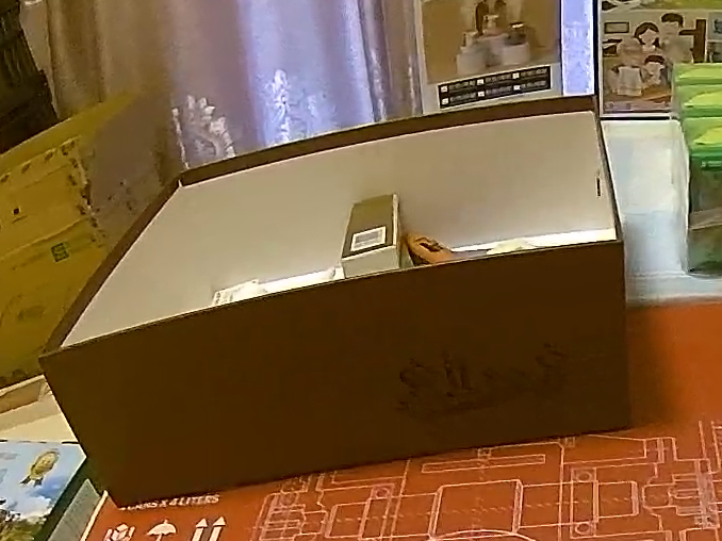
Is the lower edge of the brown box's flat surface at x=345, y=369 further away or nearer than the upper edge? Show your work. Normal (right, down, forward): x=-0.16, y=0.49, z=-0.86
Result: Further away.
